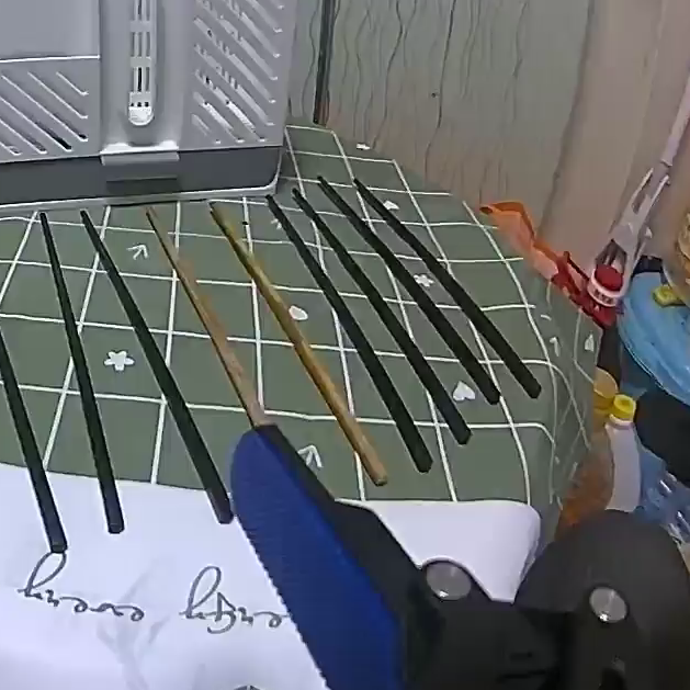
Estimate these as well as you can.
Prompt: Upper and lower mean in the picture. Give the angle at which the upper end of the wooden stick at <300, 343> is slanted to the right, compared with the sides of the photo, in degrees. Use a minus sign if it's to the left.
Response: -31

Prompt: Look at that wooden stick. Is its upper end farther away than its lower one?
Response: Yes

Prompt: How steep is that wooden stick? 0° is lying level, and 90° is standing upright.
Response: 1 degree

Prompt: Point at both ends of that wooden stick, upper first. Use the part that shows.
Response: <209, 205> and <382, 486>

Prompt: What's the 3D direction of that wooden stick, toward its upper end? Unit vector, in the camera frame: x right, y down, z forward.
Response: x=-0.47, y=-0.66, z=0.59

